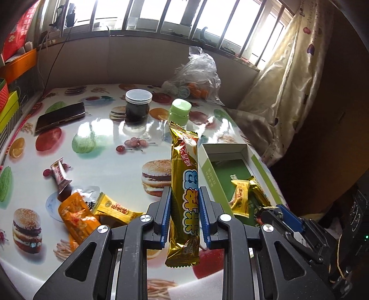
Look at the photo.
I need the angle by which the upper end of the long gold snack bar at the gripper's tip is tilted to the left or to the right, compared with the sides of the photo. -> 1° left
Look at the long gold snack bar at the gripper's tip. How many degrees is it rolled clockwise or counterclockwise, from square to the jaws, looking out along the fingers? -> 1° CCW
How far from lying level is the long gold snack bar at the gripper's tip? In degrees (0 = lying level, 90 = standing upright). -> 13°
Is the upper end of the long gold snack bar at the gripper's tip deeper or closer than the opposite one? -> Deeper
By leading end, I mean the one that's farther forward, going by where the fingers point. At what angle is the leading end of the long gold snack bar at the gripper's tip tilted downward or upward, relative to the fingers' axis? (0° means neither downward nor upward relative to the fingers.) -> 46° up
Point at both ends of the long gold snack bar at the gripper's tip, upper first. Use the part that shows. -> (182, 121) and (186, 267)
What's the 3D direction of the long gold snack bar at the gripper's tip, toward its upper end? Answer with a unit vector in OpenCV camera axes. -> (-0.02, -0.86, 0.51)
